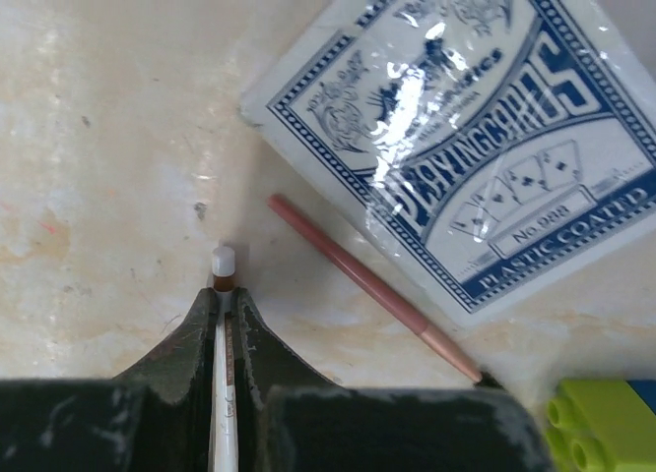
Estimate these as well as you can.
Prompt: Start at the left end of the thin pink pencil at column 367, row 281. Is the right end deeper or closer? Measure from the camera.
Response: deeper

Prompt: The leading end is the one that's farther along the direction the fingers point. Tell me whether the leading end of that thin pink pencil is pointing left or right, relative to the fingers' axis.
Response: left

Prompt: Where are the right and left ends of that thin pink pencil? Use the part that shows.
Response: column 482, row 379 and column 269, row 197

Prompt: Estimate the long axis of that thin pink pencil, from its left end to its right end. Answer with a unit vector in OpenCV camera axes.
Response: (0.71, 0.63, 0.31)

